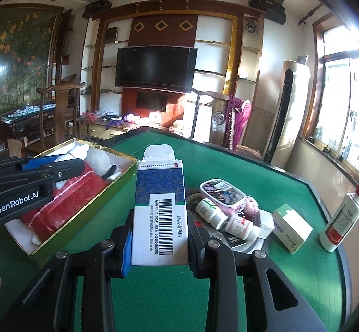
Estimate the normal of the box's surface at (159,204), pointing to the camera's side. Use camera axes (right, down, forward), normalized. [0.01, -0.63, -0.78]
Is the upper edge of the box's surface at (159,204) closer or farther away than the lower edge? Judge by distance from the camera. Farther away
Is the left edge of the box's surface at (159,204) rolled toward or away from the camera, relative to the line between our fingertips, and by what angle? 5 degrees away from the camera
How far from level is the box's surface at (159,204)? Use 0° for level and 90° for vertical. 25 degrees
